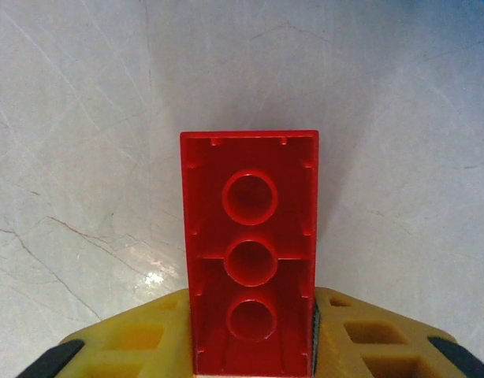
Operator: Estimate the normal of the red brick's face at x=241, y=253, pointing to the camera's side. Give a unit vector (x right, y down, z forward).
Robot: (-0.10, 0.09, -0.99)
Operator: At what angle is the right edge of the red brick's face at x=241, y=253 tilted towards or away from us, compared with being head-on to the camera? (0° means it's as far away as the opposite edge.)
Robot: 6 degrees towards us
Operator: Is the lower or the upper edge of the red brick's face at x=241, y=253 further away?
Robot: The lower edge
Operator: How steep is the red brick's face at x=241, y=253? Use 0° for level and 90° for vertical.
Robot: 5 degrees
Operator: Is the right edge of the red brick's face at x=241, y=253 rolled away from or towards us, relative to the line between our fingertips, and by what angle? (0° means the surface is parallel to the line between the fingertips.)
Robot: 4 degrees towards us
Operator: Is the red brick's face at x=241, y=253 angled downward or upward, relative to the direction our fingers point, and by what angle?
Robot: 21 degrees upward
